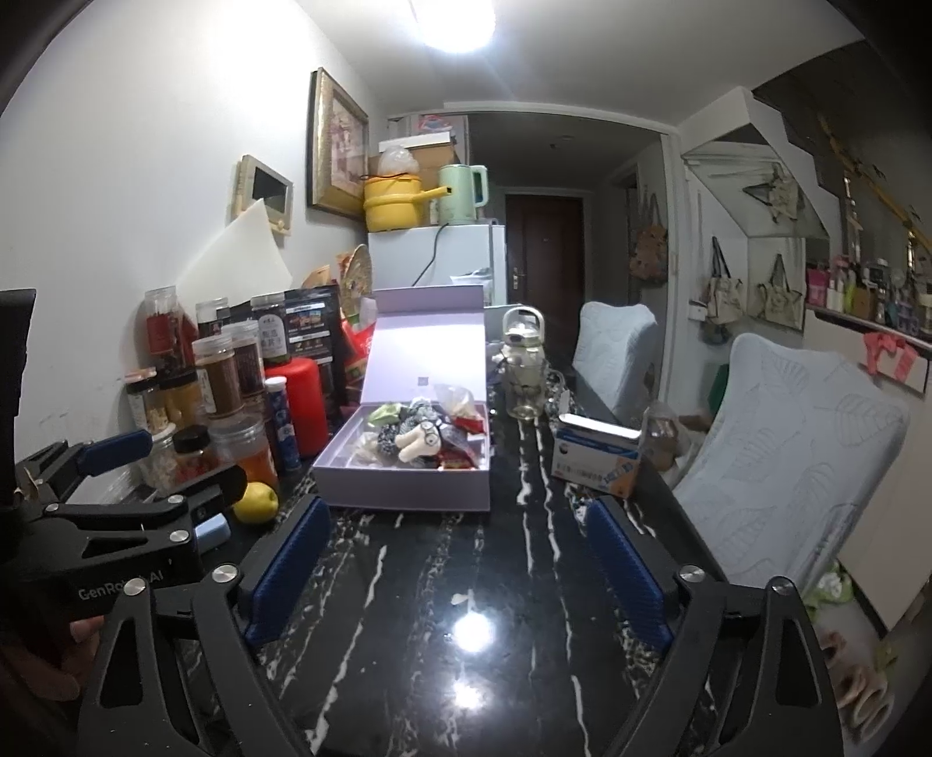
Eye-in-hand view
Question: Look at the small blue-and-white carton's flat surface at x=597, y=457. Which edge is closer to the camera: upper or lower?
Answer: Upper

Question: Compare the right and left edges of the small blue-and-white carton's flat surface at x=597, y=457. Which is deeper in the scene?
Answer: Left

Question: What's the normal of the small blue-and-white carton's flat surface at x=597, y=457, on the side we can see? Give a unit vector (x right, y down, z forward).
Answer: [-0.63, 0.18, -0.75]

